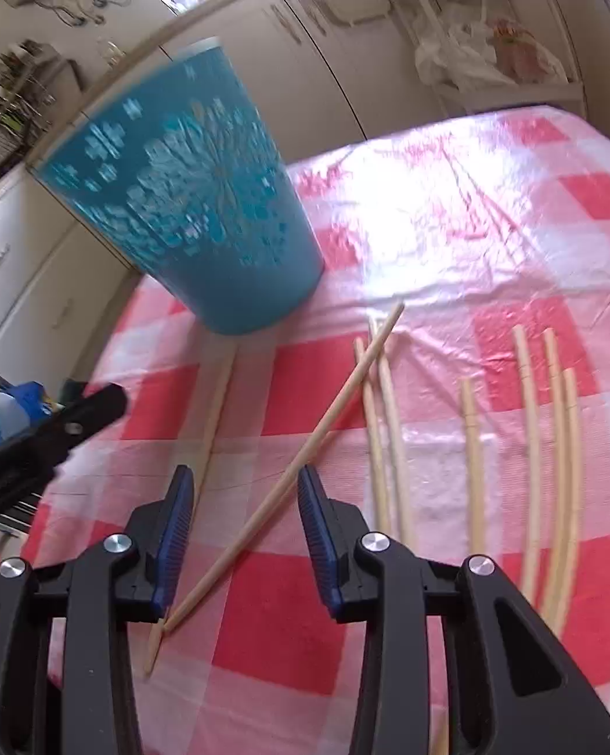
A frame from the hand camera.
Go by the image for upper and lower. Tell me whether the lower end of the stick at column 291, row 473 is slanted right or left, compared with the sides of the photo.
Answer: left
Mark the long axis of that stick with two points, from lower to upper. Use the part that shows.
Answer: column 165, row 632 and column 402, row 302
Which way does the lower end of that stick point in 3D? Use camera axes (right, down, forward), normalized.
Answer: (-0.55, 0.79, -0.26)
